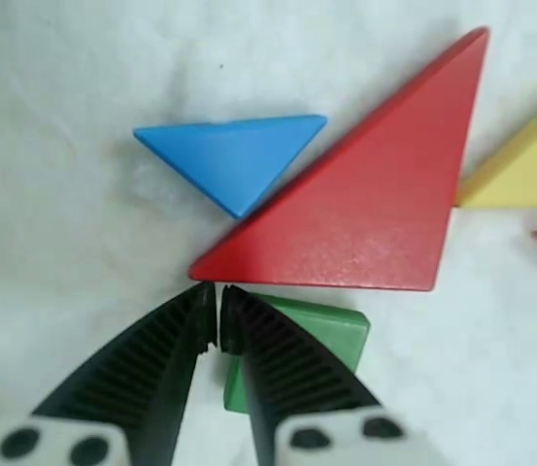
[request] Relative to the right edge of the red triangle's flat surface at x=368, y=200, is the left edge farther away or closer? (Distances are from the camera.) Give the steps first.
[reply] Normal (right, down, forward): [0.13, 0.28, -0.95]
Result: Closer.
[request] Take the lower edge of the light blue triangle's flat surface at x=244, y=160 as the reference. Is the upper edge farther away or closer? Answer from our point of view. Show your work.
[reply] Normal (right, down, forward): [0.25, 0.32, -0.91]
Result: Closer.
